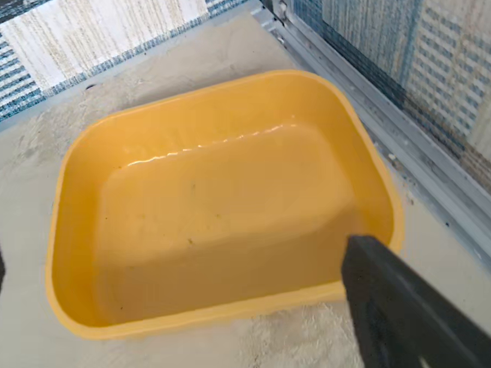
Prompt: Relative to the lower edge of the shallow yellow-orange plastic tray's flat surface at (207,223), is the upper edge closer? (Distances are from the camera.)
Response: no

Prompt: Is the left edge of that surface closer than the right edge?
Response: no

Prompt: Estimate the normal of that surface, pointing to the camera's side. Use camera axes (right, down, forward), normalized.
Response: x=-0.11, y=-0.48, z=-0.87

